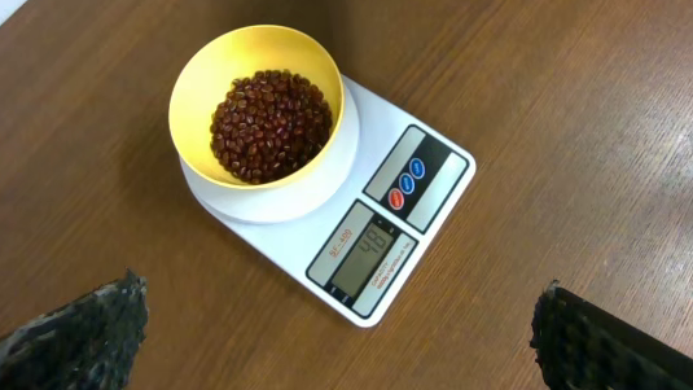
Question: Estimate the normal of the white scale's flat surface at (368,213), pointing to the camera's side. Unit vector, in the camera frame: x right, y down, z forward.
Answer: x=-0.01, y=-0.18, z=-0.98

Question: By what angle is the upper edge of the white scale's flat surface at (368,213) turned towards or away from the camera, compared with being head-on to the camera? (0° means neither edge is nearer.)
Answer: Away by 8°

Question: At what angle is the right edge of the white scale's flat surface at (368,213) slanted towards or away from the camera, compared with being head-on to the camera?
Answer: Away by 3°

